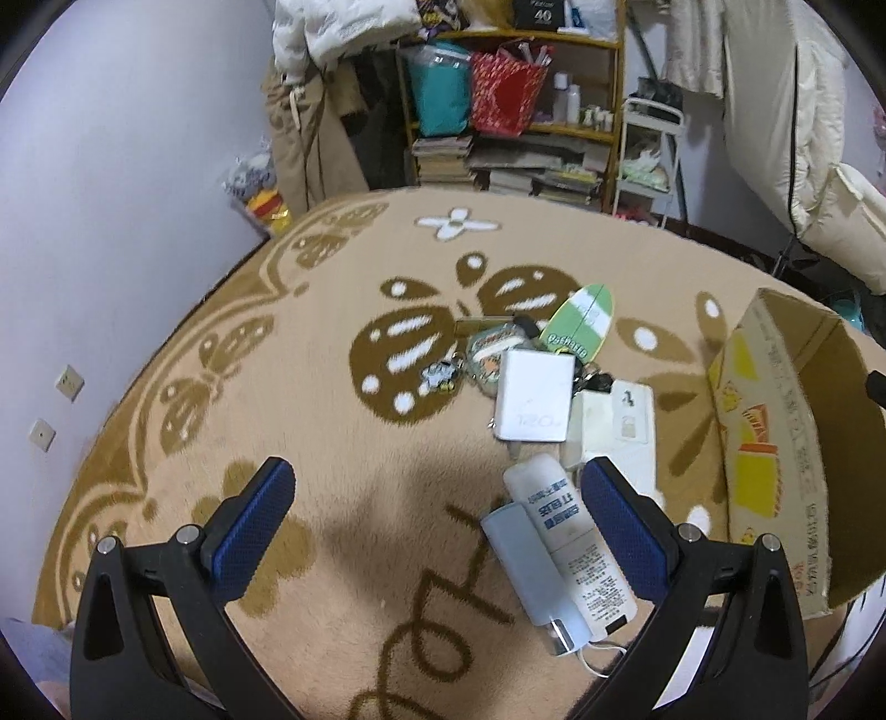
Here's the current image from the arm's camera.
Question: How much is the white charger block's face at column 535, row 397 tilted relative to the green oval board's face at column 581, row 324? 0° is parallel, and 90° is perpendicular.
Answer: 39 degrees

